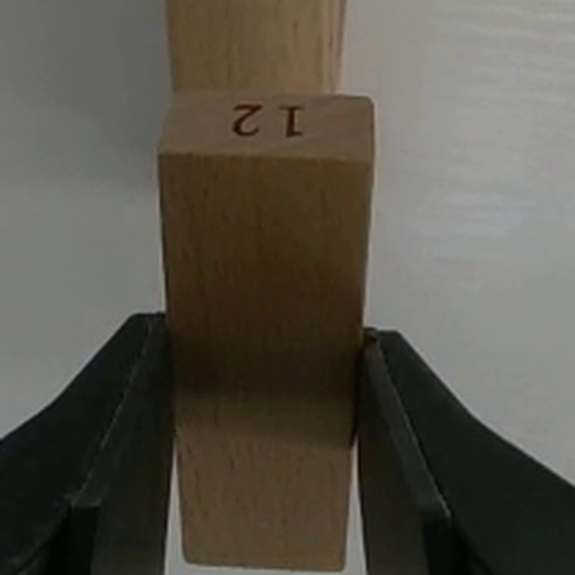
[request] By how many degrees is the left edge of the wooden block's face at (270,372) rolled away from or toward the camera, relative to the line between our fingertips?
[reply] Away from the camera by 5 deg.
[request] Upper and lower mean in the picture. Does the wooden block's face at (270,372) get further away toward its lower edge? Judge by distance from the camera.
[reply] Yep.
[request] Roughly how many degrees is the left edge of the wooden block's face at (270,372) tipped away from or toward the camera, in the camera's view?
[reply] Away from the camera by 6 deg.
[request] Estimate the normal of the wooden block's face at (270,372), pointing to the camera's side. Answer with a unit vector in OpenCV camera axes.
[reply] [-0.07, 0.60, -0.80]
